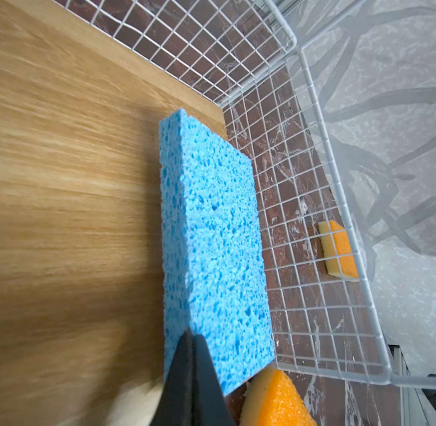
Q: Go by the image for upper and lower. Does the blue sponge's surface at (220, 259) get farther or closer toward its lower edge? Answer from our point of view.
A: closer
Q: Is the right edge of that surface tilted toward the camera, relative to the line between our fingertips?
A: no
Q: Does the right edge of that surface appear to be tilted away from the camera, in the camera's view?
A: yes
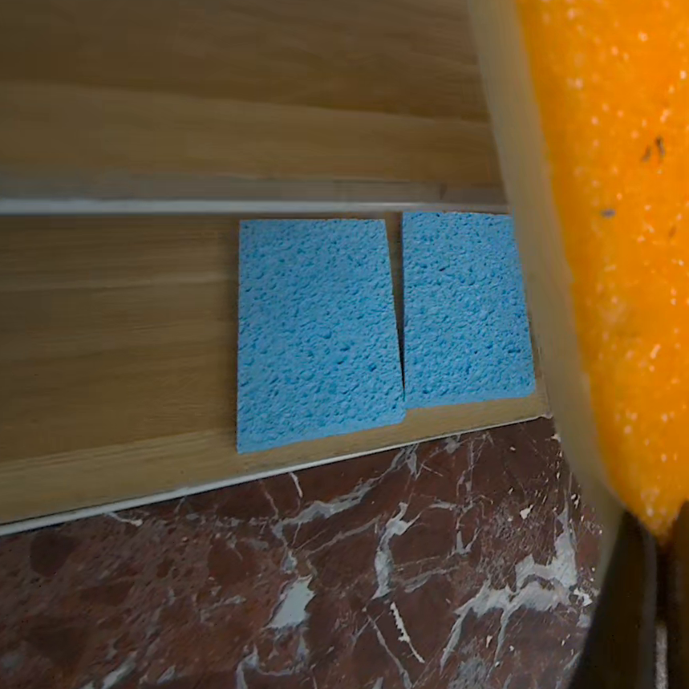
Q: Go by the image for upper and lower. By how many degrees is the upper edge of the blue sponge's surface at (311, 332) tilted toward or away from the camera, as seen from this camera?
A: away by 21 deg
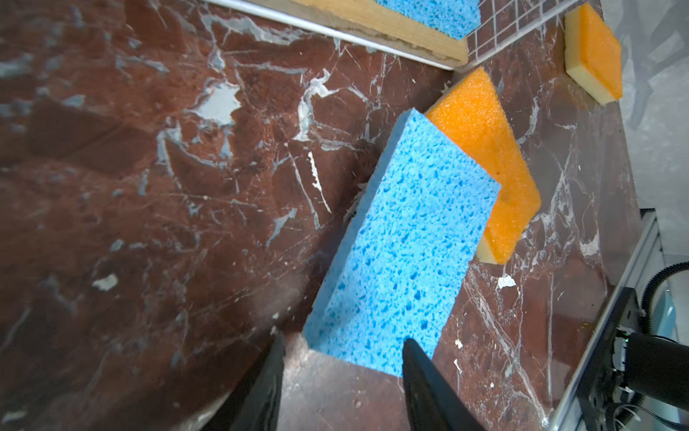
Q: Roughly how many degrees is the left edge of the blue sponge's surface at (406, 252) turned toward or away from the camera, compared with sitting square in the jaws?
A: toward by 22 deg
